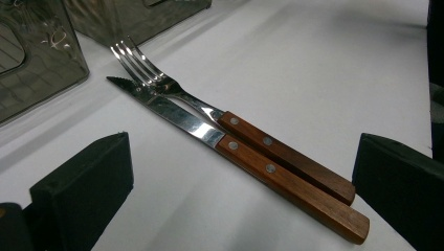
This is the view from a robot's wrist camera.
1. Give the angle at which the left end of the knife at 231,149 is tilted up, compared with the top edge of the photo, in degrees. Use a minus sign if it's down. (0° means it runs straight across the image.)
32
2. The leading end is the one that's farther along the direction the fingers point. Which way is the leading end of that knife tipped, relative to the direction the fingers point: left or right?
Left.
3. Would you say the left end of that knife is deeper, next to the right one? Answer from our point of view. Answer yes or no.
Yes.
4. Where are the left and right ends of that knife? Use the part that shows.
110,73 and 367,234
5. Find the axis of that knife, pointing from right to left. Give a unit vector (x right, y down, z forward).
(-0.82, -0.49, 0.31)
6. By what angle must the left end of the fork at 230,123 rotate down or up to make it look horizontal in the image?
Turn it 30 degrees down.
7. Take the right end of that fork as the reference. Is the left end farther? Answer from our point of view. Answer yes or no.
Yes.
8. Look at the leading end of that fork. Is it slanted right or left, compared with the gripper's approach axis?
Left.
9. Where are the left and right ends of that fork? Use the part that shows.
107,52 and 355,196
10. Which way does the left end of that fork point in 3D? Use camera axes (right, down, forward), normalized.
(-0.81, -0.48, 0.33)
